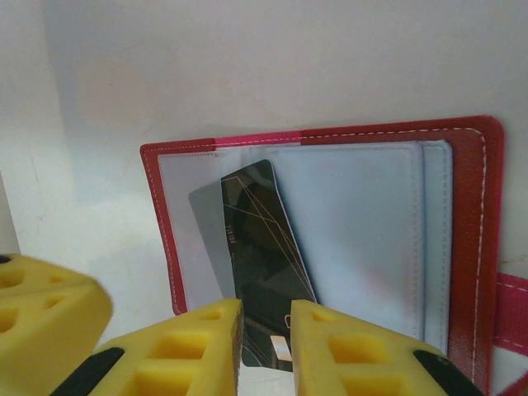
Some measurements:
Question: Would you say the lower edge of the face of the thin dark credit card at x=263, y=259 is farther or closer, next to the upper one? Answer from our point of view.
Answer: farther

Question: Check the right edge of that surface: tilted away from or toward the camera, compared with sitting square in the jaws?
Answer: toward

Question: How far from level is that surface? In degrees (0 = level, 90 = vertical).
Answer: 1°

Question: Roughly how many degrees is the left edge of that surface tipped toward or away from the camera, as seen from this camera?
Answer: away by 43°

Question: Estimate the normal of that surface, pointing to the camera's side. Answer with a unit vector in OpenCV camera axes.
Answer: [-0.65, 0.19, -0.74]

